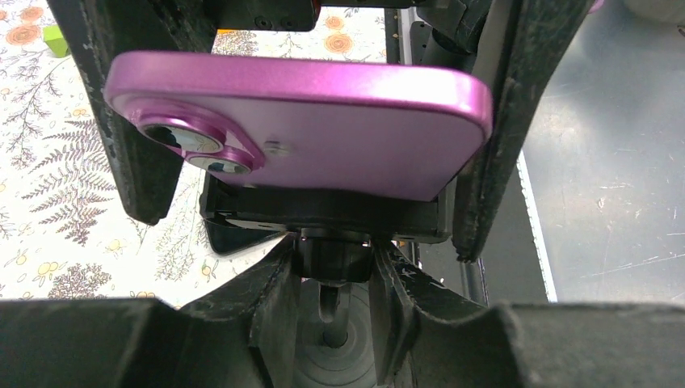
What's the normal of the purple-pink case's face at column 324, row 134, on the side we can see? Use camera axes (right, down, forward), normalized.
[-0.10, 0.96, -0.25]
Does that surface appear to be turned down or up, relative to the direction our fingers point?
Down.
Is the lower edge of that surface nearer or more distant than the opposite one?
More distant.
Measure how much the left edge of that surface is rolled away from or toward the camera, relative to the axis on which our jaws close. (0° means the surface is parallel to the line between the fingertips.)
5 degrees away.
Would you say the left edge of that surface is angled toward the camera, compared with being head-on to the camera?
No.
